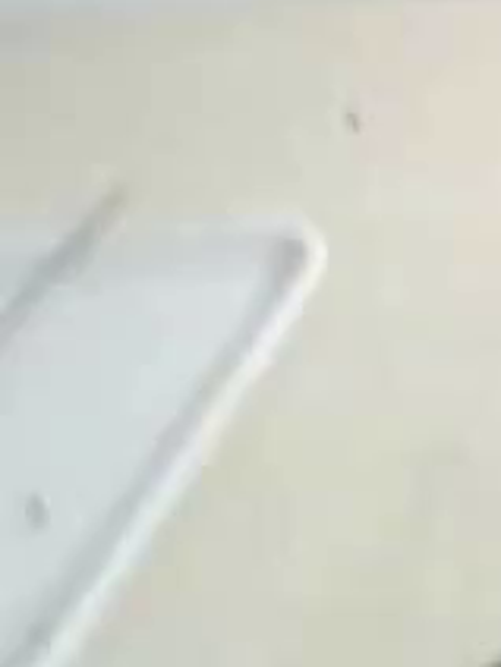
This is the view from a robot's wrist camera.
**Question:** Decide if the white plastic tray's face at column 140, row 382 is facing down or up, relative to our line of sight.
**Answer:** Up.

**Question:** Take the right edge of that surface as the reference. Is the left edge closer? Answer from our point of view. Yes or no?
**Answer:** No.

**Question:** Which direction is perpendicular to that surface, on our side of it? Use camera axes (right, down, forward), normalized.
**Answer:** (-0.32, -0.78, -0.54)

